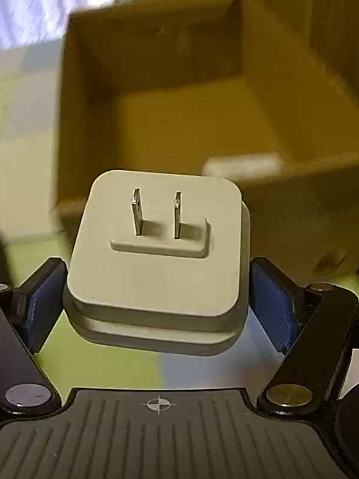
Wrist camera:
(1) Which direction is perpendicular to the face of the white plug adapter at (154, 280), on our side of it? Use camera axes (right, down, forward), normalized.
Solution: x=-0.05, y=-0.56, z=-0.83
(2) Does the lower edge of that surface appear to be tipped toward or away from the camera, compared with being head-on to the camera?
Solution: Toward the camera.
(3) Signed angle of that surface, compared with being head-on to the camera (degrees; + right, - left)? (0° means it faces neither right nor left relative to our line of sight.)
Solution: -6
